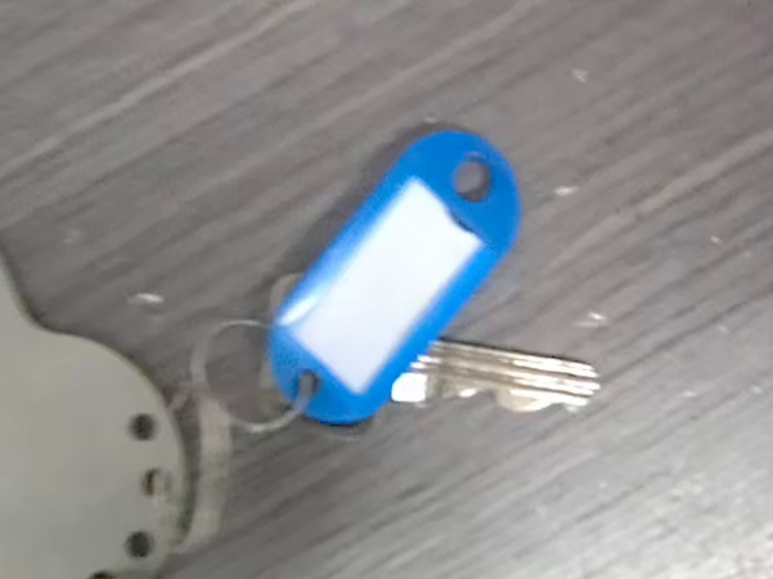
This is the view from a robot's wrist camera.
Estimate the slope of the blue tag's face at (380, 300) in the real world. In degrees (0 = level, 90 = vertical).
1°

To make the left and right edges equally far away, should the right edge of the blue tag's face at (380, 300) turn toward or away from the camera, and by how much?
turn it toward the camera by 3°

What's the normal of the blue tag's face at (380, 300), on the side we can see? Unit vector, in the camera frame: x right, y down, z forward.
[0.06, 0.05, -1.00]

